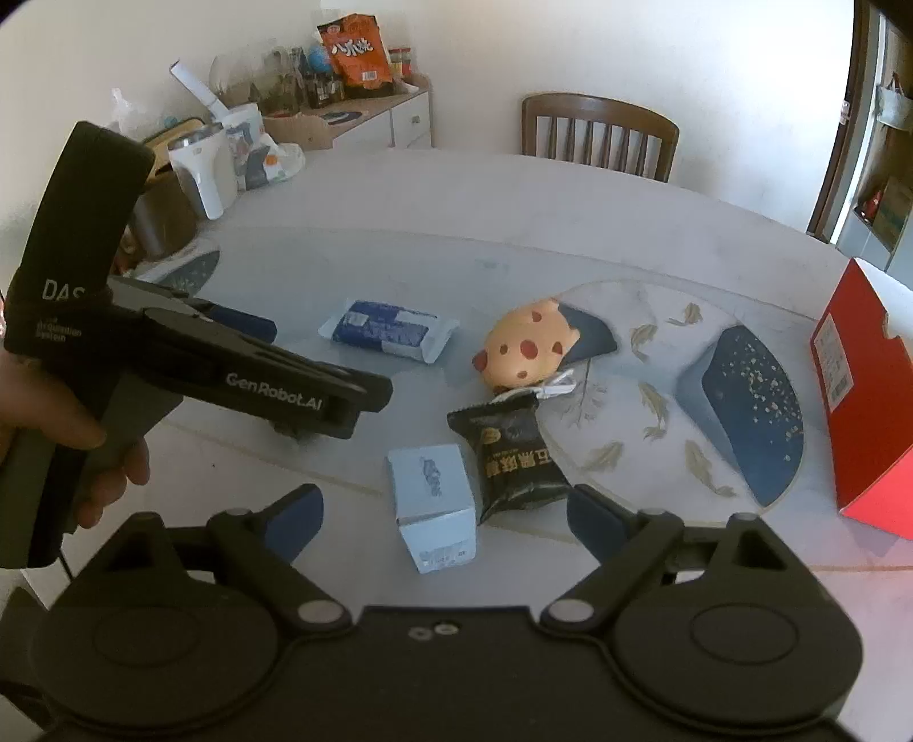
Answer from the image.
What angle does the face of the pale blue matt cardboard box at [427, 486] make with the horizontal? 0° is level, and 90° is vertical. 7 degrees
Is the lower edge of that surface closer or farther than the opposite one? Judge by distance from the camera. Closer
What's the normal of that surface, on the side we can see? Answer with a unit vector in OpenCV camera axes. (0.08, -0.64, -0.76)
